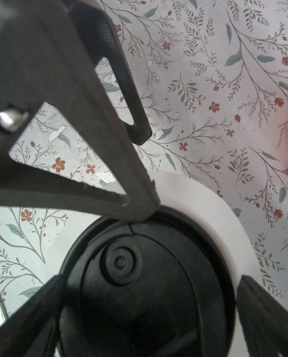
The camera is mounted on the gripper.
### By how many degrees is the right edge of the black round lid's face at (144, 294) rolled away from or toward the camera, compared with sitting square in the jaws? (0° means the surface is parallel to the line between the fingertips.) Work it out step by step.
Normal (right, down, forward): [-0.04, -0.18, -0.98]
Line between the fingertips: [1.00, 0.01, -0.05]
Result: 0 deg

